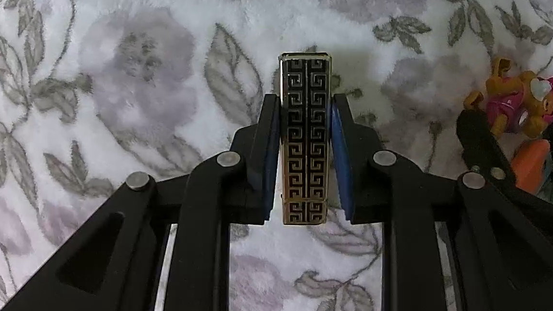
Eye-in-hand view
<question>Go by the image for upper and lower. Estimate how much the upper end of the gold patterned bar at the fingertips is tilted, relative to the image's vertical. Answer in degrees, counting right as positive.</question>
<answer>-3</answer>
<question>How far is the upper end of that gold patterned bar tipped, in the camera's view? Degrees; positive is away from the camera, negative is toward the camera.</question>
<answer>-27</answer>
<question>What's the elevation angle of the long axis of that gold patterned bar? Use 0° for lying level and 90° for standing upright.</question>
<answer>16°</answer>
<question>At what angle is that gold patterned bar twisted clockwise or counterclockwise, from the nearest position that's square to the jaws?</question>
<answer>Counterclockwise by 3°</answer>
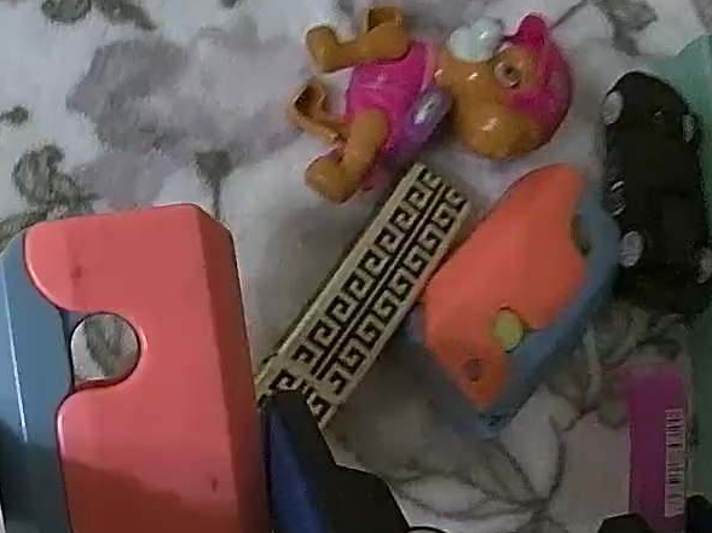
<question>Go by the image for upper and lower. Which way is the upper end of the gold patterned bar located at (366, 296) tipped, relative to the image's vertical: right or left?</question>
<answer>Right</answer>
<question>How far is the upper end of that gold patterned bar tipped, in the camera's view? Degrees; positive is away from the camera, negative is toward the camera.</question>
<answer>21</answer>
